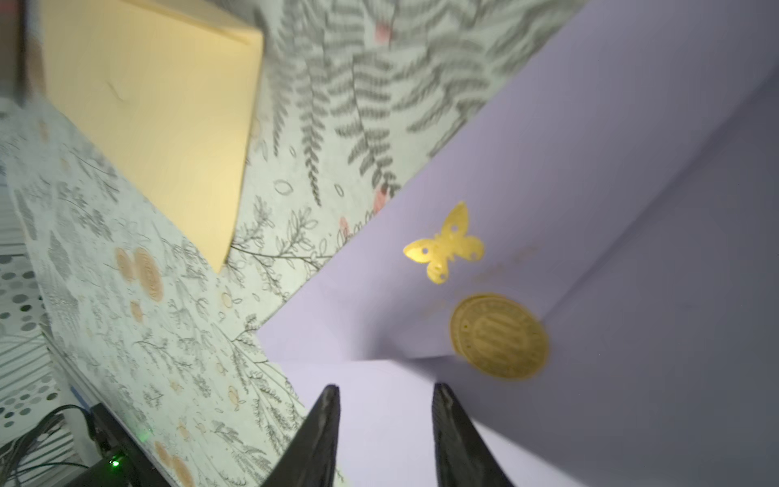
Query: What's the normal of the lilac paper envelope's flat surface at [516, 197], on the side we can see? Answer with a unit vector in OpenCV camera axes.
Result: x=-0.47, y=0.23, z=-0.85
